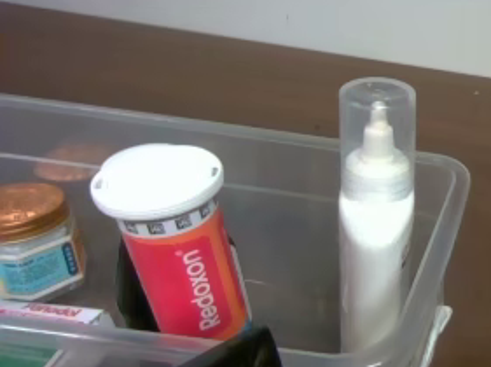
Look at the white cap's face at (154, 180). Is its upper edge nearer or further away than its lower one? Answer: further away
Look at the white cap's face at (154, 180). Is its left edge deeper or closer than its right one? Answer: deeper
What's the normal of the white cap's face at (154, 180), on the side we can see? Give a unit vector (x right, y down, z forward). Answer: x=-0.18, y=-0.74, z=-0.65
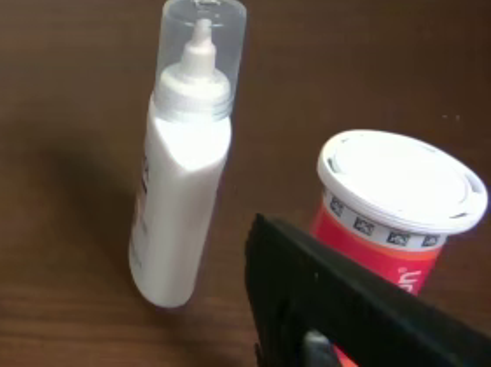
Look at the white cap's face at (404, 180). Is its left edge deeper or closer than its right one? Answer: closer
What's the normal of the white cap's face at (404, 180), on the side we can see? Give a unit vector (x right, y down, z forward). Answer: x=0.13, y=-0.74, z=-0.66
